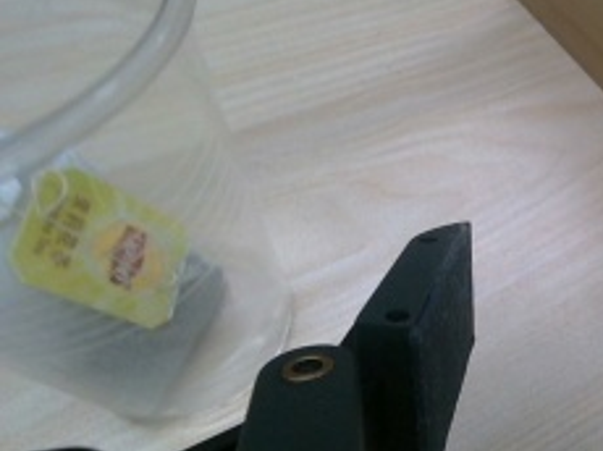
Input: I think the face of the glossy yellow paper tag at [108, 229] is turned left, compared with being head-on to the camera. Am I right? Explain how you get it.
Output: Normal (right, down, forward): (0.66, 0.58, -0.49)
Result: no
